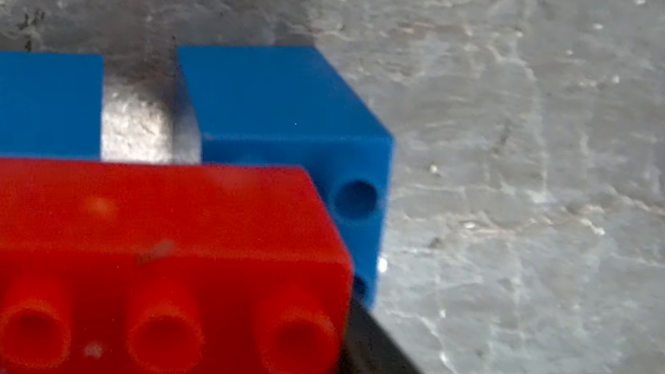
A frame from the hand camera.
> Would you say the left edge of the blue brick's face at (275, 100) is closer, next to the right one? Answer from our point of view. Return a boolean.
True
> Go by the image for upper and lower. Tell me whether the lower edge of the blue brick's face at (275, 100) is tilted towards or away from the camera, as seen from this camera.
Towards.
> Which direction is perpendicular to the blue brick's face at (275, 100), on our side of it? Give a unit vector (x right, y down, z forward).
x=0.16, y=-0.79, z=-0.59
